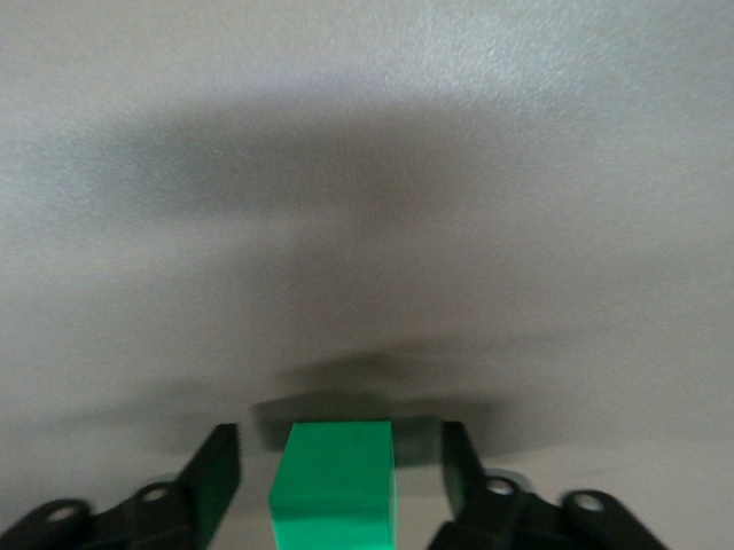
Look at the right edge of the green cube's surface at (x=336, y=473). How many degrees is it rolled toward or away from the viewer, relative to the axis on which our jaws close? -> 3 degrees toward the viewer
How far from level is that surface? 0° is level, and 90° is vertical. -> 89 degrees
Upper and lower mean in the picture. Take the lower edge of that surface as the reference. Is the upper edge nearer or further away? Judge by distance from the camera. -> further away
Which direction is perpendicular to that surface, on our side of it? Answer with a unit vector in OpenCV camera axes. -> [-0.07, -0.94, -0.33]
